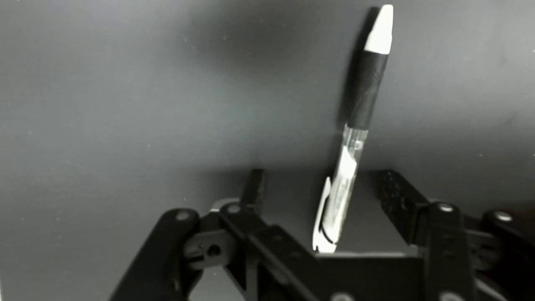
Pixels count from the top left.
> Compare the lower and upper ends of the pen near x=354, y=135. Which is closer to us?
the upper end
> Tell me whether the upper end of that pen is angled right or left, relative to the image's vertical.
right
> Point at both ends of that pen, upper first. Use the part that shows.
x=390, y=4 and x=321, y=253
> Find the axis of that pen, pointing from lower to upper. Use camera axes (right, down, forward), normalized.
x=0.17, y=-0.93, z=-0.33
